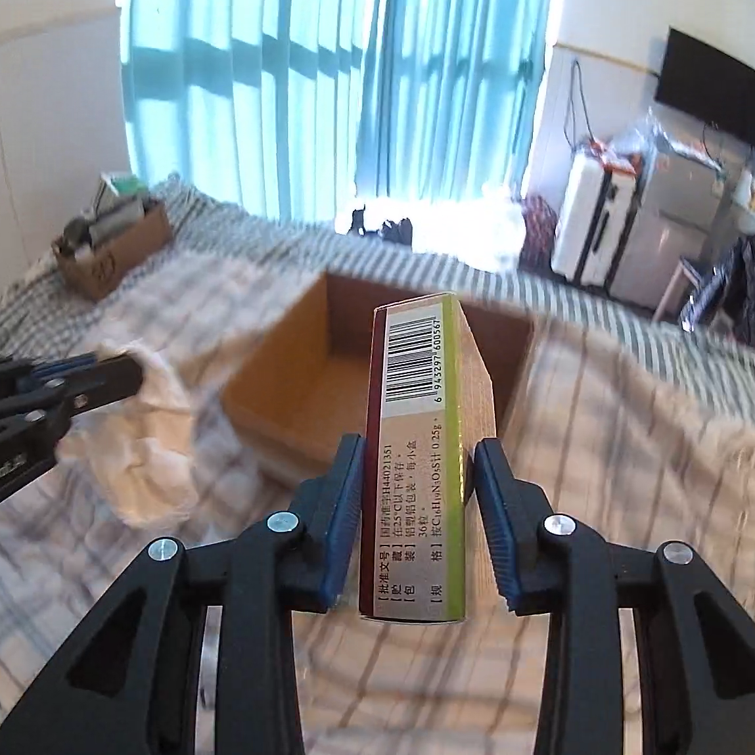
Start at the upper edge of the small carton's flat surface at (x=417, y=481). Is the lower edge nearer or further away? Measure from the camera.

nearer

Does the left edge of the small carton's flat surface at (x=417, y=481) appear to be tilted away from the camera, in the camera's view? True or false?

true

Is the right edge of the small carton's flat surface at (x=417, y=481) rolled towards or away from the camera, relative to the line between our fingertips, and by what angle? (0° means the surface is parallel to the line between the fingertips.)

17 deg towards

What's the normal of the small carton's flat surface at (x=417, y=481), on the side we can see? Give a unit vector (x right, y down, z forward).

(-0.36, -0.53, -0.77)

